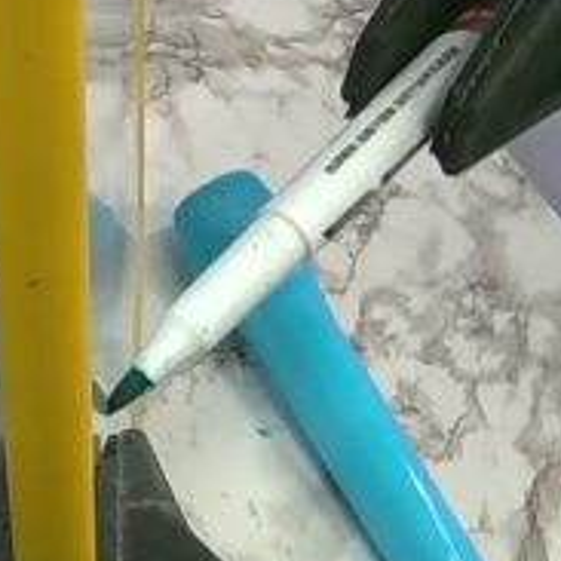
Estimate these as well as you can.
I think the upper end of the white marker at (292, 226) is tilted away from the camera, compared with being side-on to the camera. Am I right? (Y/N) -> Y
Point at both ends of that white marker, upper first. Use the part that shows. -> (486, 29) and (108, 412)
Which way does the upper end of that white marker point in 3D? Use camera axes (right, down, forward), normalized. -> (0.65, -0.67, 0.37)
